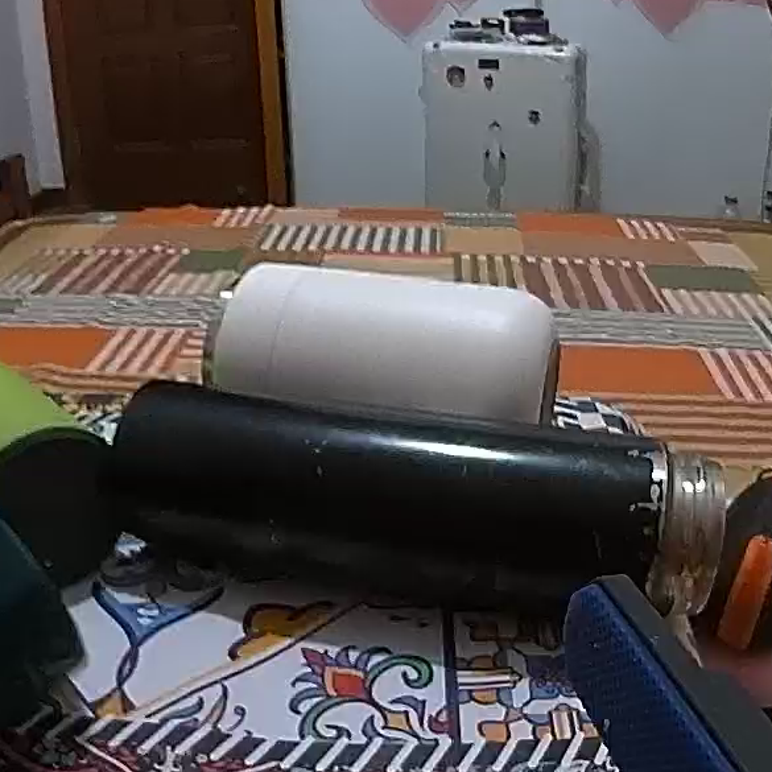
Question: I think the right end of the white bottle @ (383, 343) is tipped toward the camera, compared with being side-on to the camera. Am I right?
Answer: Yes.

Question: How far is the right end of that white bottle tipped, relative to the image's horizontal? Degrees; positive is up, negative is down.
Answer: -7

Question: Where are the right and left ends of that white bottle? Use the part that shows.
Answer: (558, 366) and (207, 321)

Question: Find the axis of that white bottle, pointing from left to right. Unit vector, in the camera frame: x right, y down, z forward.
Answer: [0.95, 0.14, -0.27]

